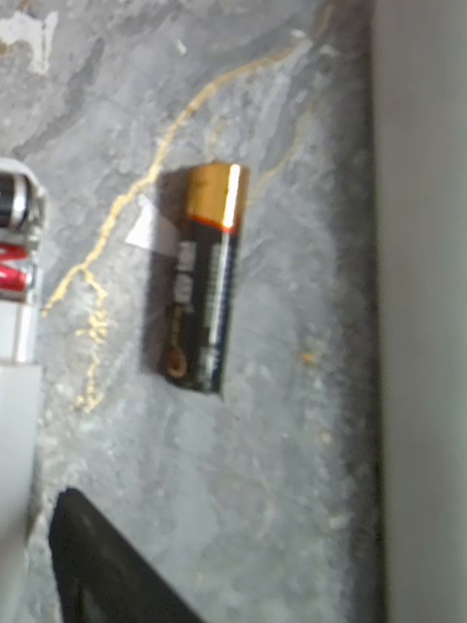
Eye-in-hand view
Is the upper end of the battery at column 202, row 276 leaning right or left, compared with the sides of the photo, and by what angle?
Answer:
7 degrees right
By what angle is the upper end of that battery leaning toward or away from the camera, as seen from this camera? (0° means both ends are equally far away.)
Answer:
1 degree toward the camera
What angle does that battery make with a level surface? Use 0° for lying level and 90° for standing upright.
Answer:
1 degree
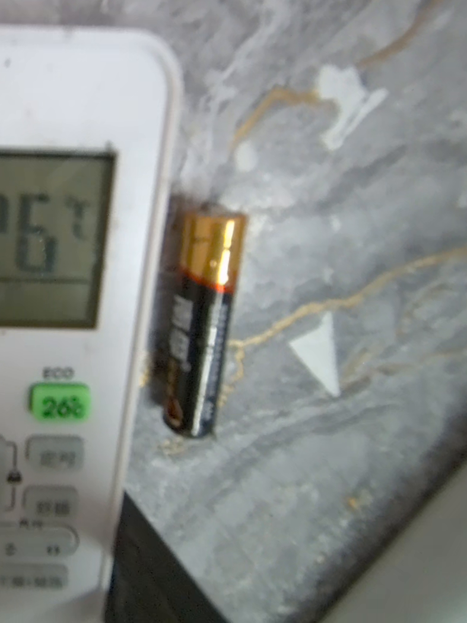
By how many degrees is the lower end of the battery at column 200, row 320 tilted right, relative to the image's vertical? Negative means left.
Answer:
-8
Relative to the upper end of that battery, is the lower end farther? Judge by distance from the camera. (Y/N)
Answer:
Y
